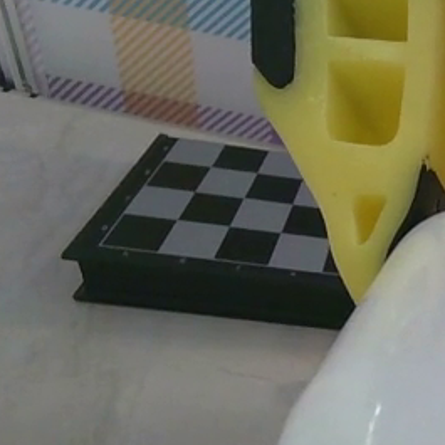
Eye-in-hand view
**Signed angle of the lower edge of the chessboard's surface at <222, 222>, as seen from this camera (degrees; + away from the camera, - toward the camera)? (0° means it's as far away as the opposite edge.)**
-53

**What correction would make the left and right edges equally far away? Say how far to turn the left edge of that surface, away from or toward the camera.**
turn it 7° toward the camera

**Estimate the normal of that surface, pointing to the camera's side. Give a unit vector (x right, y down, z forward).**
(-0.07, -0.80, -0.60)

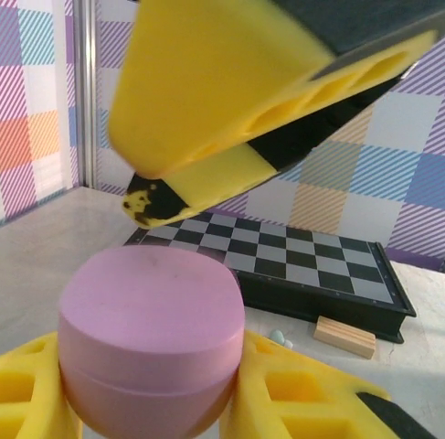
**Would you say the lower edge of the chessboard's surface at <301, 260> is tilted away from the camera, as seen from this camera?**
no

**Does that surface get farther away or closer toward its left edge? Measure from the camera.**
closer

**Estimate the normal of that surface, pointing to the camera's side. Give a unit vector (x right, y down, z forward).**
(0.14, -0.90, -0.41)

